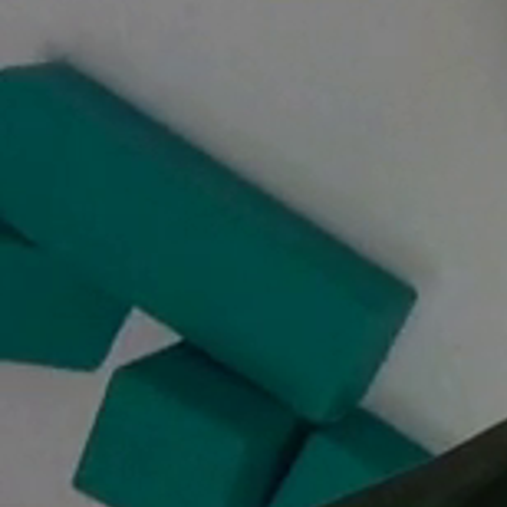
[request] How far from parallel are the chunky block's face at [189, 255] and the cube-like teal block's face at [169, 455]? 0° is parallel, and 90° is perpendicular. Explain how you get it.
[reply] Normal (right, down, forward): (-0.57, 0.19, -0.80)
Other normal: (-0.55, 0.25, -0.79)
Result: 4°
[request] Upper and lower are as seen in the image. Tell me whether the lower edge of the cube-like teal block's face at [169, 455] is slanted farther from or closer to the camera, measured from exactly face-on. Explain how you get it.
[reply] Normal (right, down, forward): (-0.55, 0.25, -0.79)
Result: farther
